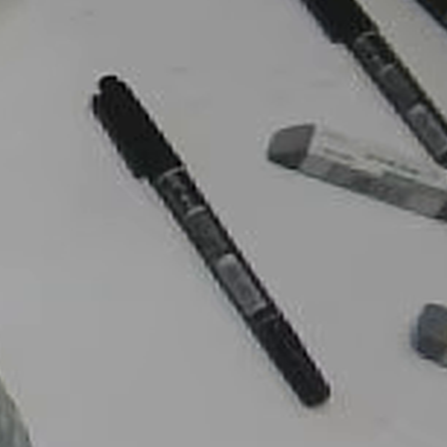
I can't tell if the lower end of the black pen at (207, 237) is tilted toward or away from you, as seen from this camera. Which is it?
Toward me

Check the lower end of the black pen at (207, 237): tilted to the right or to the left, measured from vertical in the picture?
To the right

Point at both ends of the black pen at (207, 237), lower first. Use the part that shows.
(322, 403) and (99, 81)

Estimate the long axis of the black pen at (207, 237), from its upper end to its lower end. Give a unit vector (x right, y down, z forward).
x=0.46, y=0.73, z=-0.50

